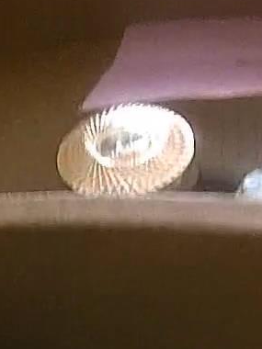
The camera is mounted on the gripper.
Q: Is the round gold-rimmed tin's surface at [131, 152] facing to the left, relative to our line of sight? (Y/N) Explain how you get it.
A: Normal (right, down, forward): (-0.22, -0.71, -0.67)
Result: Y
